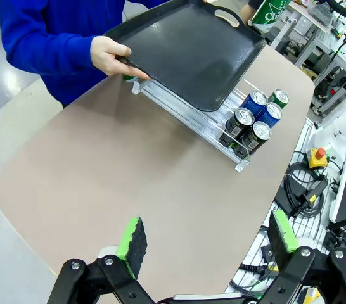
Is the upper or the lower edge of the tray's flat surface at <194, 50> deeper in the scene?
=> Upper.
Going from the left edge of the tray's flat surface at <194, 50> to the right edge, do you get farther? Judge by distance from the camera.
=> Yep.
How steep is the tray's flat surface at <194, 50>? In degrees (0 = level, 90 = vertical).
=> 3 deg.
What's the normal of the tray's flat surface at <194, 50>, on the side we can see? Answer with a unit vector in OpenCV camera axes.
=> (0.23, -0.39, -0.89)
